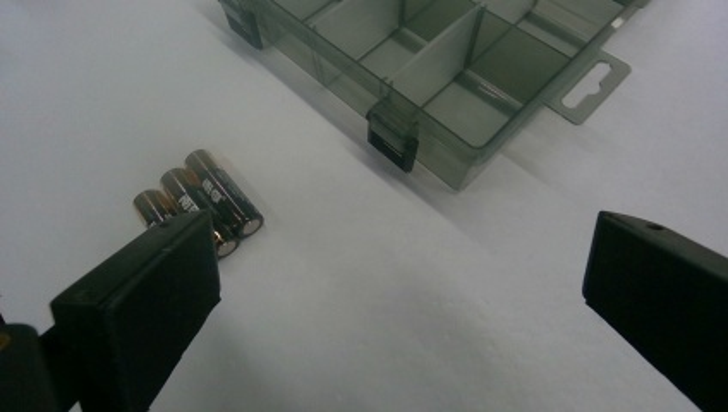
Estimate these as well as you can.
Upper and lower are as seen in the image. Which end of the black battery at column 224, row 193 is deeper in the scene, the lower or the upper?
the upper end

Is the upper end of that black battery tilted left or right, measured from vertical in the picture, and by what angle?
37° left

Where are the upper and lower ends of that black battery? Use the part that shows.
column 192, row 152 and column 254, row 232

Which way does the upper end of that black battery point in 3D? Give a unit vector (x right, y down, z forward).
(-0.64, -0.72, 0.26)

